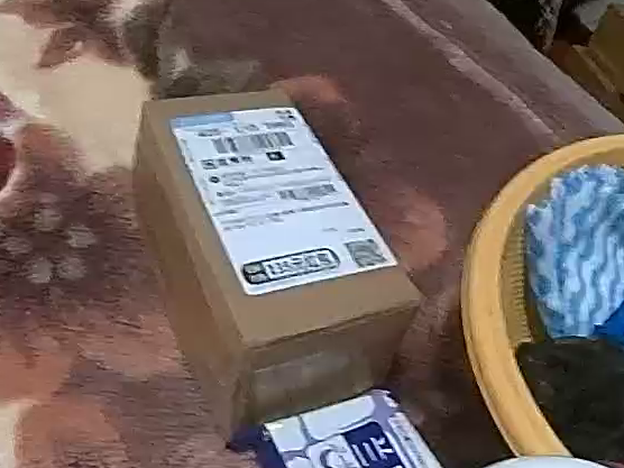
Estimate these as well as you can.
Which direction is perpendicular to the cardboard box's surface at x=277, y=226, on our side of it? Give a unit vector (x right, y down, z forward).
[0.19, -0.71, -0.68]
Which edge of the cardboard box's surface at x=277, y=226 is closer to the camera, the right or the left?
the left edge
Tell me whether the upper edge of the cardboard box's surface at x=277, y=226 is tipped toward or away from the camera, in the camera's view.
away from the camera
